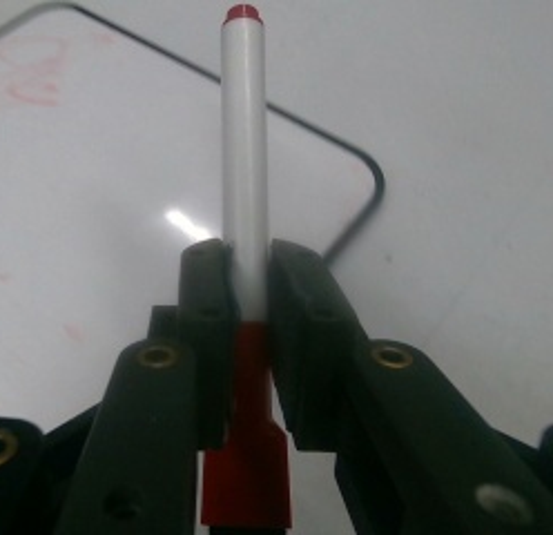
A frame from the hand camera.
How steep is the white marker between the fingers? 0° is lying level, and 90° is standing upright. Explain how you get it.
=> Ends: upper x=244, y=5; lower x=250, y=320
Axis, lower to upper (right, down, forward): (-0.02, -0.99, 0.11)
Up: (0.07, -0.51, -0.86)
Result: 24 degrees
